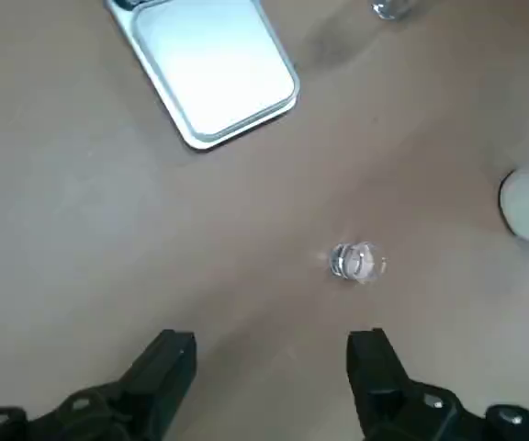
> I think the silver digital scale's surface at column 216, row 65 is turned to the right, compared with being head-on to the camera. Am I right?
yes
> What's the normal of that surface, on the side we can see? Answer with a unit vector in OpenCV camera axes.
(0.30, 0.00, -0.96)
